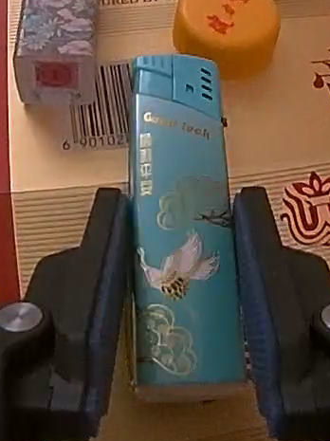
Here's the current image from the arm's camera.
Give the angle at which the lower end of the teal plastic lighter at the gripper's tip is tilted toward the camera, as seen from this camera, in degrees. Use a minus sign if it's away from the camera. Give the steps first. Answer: Ends: lower 193,400; upper 172,54
Axis, upper to lower (right, down, forward): [0.04, 0.94, -0.35]
Result: 21
